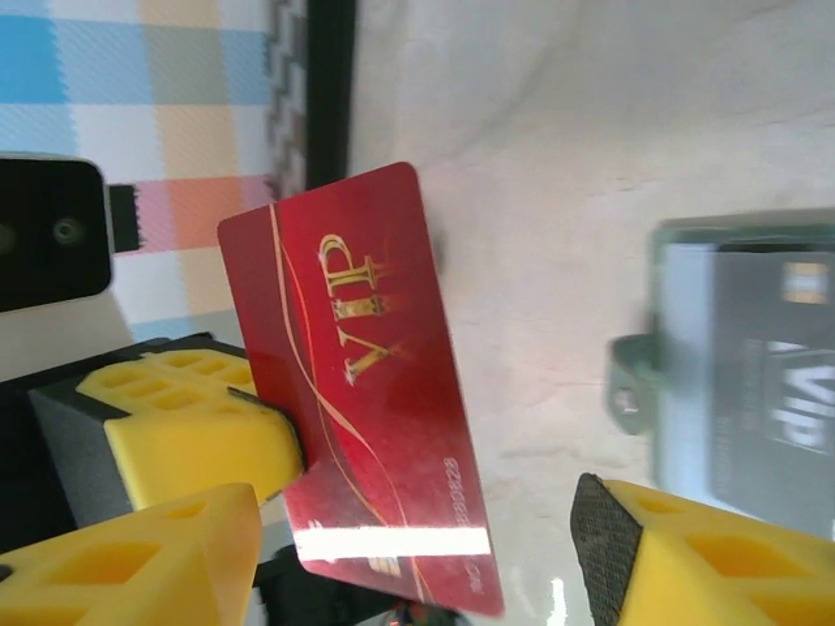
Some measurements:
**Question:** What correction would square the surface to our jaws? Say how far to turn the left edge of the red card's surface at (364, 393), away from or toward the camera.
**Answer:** Turn it 33 deg toward the camera

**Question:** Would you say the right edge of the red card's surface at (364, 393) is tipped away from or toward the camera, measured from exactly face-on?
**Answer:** Toward the camera

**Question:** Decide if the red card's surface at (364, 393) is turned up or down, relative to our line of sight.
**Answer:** Down

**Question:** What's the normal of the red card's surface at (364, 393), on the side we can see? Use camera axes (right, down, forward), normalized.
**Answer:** x=-0.54, y=0.23, z=-0.81

